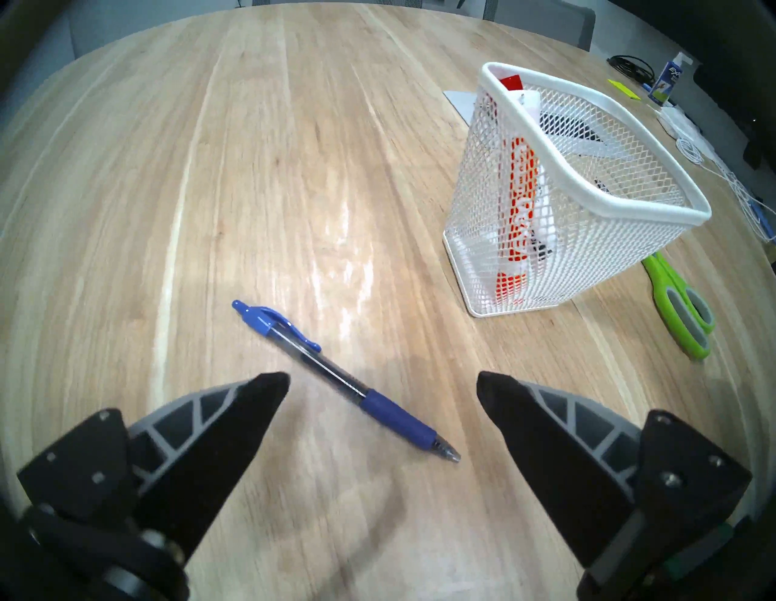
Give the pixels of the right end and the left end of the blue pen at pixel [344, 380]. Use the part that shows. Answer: [458, 463] and [237, 296]
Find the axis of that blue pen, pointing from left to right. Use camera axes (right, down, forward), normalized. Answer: [0.82, 0.55, -0.18]
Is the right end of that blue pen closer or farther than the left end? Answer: closer
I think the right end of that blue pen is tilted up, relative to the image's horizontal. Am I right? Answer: no
